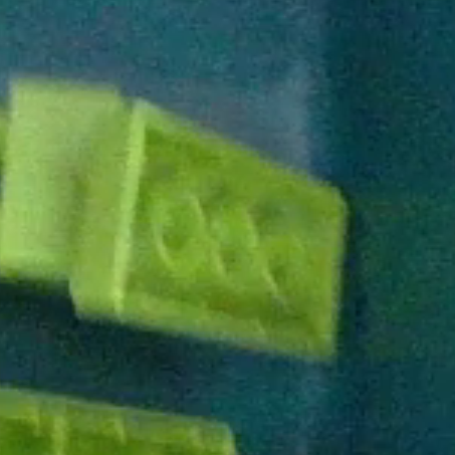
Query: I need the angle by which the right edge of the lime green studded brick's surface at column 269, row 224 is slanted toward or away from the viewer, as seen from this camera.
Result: 48 degrees away from the viewer
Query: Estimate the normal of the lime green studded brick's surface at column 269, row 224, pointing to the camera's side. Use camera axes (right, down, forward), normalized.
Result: (0.72, 0.04, -0.70)
